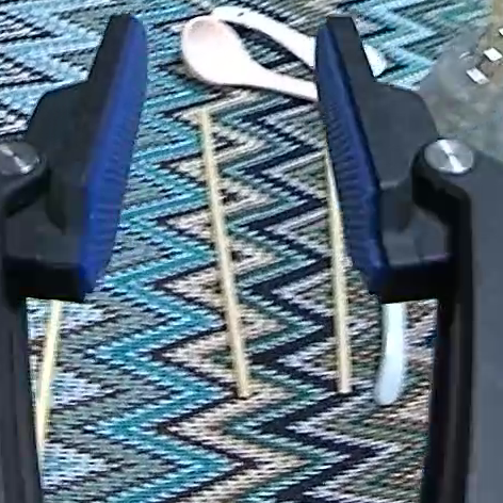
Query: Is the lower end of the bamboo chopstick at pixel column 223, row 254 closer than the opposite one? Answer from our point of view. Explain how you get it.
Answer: Ends: lower column 245, row 398; upper column 202, row 108
Axis, upper to lower (right, down, forward): [0.15, 0.91, -0.38]
Result: yes
